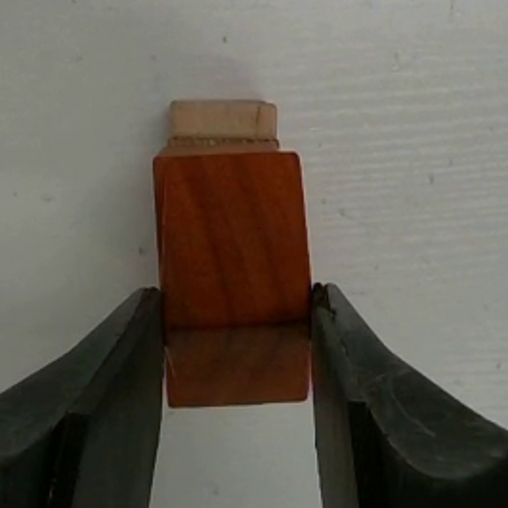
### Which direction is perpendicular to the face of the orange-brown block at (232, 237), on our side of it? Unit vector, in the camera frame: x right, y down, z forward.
x=0.03, y=-0.06, z=-1.00

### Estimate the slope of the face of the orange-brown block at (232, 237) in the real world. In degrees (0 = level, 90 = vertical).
16 deg.

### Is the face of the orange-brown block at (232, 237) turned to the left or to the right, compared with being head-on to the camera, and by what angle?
0 deg.

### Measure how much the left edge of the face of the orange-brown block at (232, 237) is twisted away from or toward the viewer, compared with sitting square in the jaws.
Toward the viewer by 3 deg.

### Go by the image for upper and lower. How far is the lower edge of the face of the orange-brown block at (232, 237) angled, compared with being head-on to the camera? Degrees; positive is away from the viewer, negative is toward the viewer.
-5

